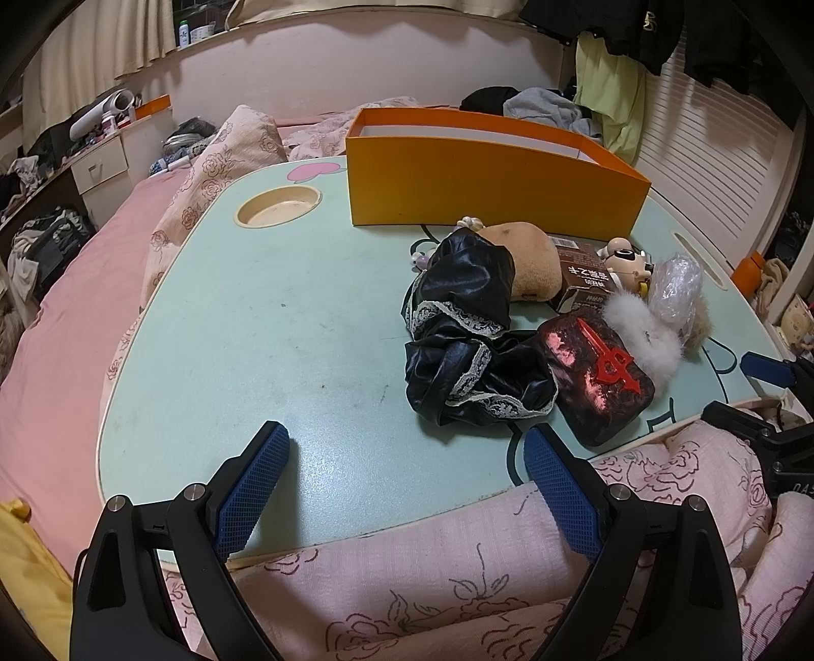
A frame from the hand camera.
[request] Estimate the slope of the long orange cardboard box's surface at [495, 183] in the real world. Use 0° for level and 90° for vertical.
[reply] 88 degrees.
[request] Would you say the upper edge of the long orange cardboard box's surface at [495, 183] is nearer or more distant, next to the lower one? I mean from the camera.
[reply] Nearer.
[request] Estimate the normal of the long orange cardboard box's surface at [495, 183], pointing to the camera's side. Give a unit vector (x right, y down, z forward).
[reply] x=0.04, y=0.78, z=-0.62
